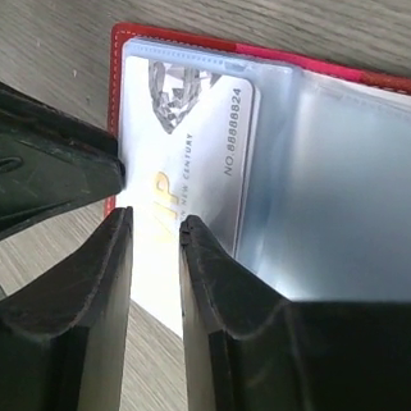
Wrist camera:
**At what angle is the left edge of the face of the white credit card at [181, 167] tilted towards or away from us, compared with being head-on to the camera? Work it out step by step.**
Normal (right, down, forward): x=-0.66, y=0.26, z=-0.70
Result: Away from us by 45 degrees.

